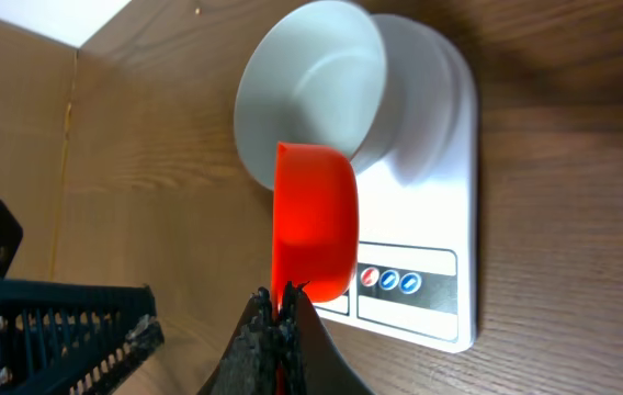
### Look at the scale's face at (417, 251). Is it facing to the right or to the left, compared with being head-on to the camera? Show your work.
Normal (right, down, forward): (-0.61, 0.04, -0.79)
Result: To the left

